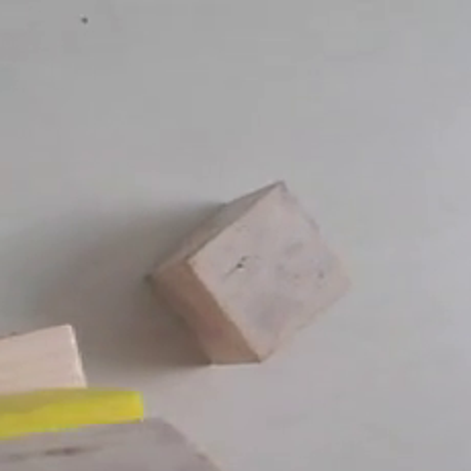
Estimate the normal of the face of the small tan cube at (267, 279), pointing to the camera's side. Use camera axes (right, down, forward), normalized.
[0.39, -0.18, -0.90]

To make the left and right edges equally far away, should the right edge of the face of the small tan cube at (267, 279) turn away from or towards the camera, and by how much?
turn it towards the camera by 25°

